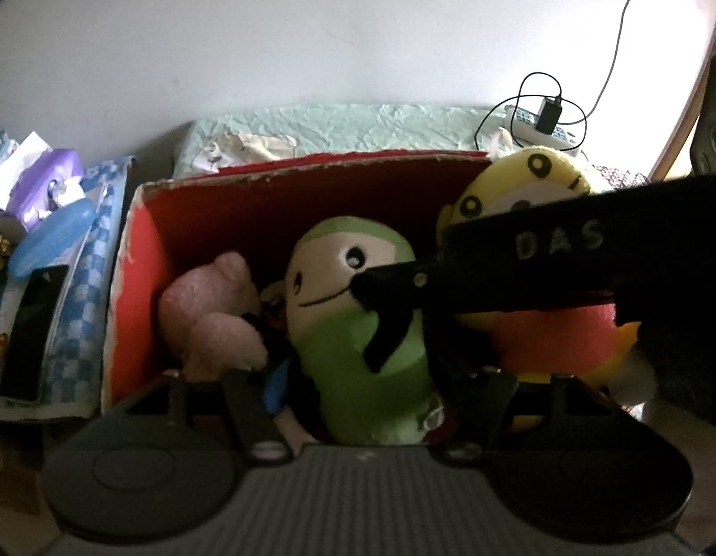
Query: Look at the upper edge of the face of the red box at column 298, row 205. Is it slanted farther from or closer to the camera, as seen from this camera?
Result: closer to the camera
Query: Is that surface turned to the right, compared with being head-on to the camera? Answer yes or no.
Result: yes
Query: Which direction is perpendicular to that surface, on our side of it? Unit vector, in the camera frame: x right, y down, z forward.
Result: (0.30, 0.75, -0.60)
